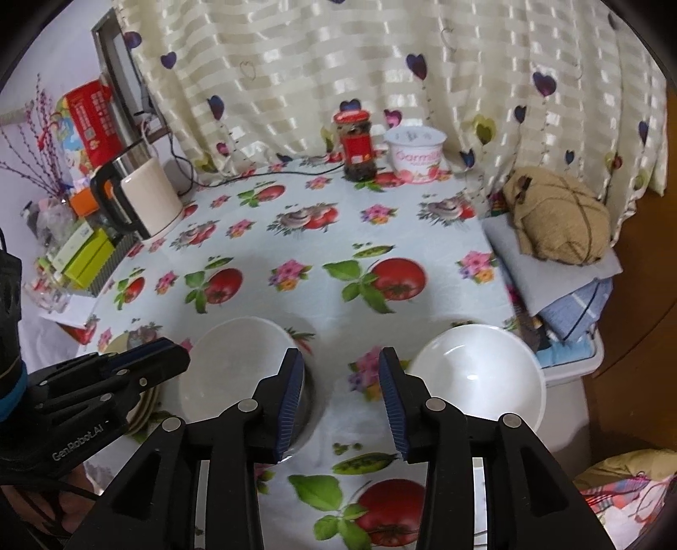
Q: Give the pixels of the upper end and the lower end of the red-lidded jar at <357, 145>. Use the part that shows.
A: <350, 110> and <363, 181>
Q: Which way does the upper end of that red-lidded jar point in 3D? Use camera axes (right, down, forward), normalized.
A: x=-0.18, y=-0.63, z=-0.75
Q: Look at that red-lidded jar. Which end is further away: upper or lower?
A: the lower end
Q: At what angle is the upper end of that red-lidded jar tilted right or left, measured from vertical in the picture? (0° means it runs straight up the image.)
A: 10 degrees left
